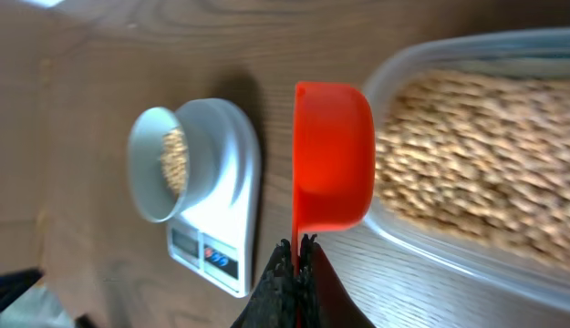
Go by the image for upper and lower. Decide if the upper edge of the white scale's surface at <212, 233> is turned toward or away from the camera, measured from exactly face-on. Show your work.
Normal (right, down, forward): x=-0.63, y=0.15, z=-0.76
Result: toward the camera

